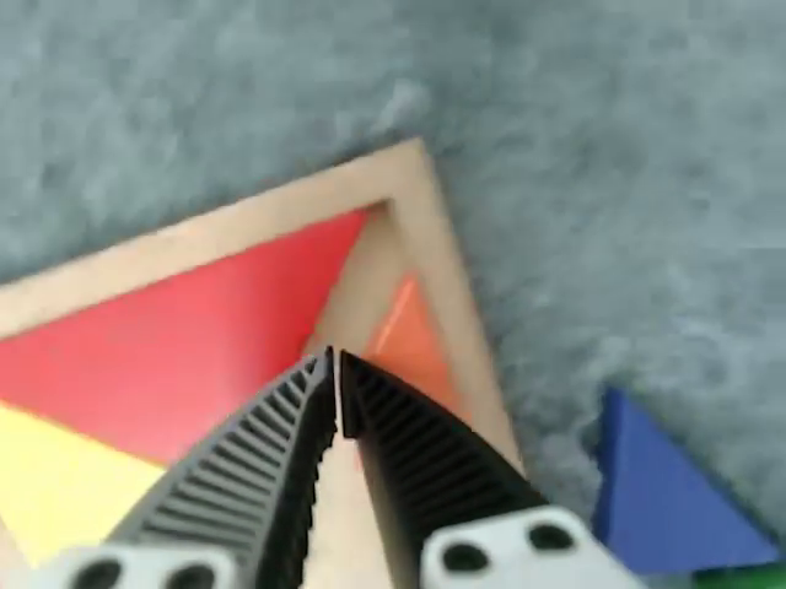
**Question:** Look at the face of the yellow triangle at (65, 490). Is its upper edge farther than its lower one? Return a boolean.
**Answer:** False

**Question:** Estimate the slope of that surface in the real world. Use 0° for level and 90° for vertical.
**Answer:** 0 degrees.

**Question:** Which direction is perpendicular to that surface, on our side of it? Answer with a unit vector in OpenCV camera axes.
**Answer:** x=0.07, y=0.18, z=-0.98

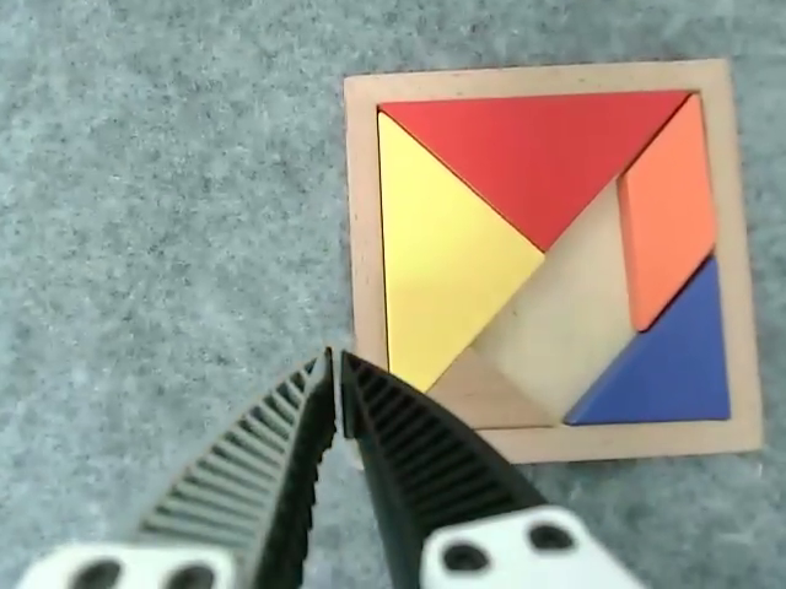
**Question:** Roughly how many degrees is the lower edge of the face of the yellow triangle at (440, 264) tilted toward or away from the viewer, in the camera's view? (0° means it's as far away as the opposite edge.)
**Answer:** 8 degrees toward.

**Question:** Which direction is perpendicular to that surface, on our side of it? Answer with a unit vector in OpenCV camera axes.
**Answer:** x=0.00, y=-0.08, z=-1.00

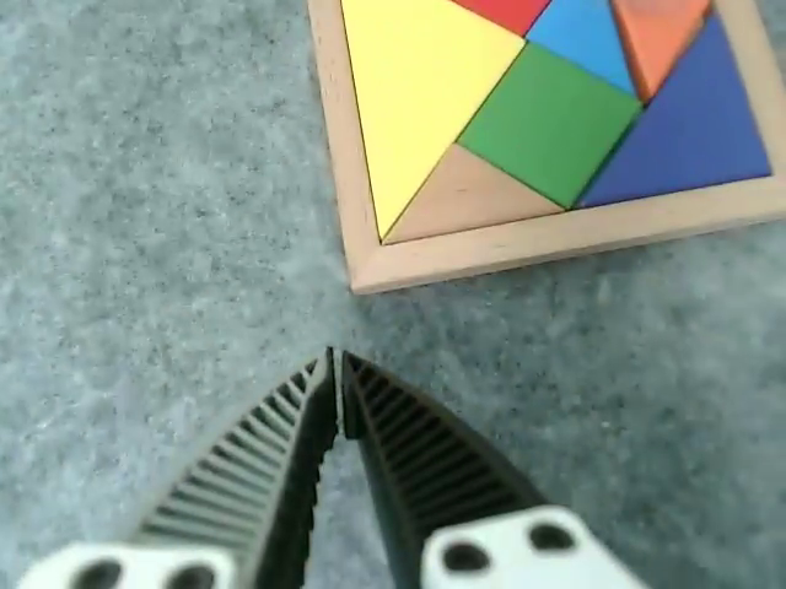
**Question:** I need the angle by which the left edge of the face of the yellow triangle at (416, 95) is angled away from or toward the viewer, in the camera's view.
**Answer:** 5 degrees away.

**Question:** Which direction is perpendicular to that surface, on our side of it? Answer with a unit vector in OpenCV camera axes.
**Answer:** x=-0.12, y=-0.20, z=-0.97

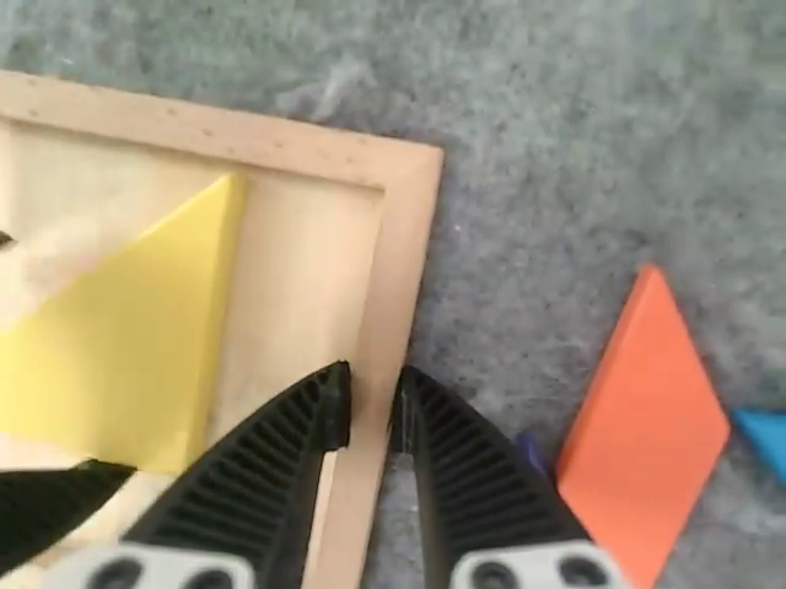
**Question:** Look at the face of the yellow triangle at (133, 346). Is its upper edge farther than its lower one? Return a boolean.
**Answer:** False

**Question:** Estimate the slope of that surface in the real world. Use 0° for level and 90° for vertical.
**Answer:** 0 degrees.

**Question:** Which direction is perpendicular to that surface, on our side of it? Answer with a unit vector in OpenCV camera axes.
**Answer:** x=-0.15, y=0.13, z=-0.98

